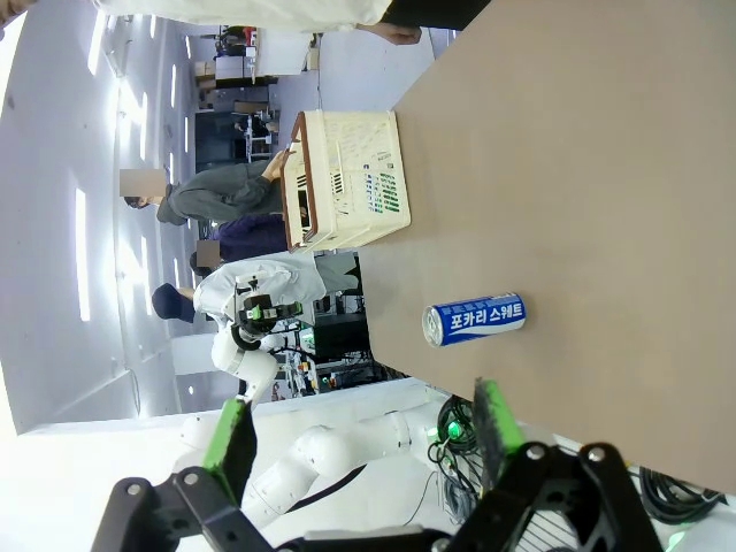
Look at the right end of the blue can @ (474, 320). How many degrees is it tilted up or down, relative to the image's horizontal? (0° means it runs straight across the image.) Up by 12°.
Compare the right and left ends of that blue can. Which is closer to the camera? The left end.
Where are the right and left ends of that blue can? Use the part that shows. (524, 309) and (423, 330)
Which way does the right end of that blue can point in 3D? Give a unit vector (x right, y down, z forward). [0.97, -0.15, 0.22]
